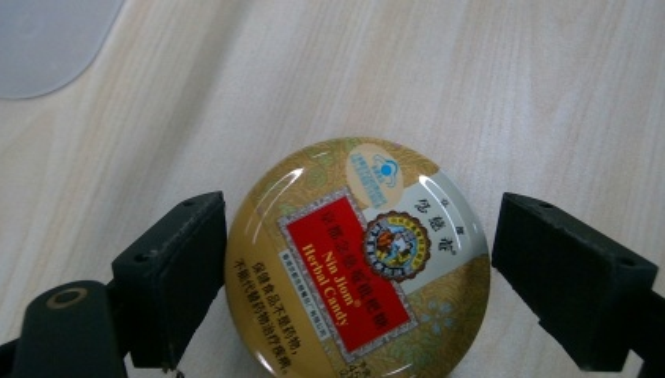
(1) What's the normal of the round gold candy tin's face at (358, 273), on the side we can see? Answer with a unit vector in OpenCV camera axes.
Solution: [0.01, -0.16, -0.99]
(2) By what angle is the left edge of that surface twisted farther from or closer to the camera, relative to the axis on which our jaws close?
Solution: 0°
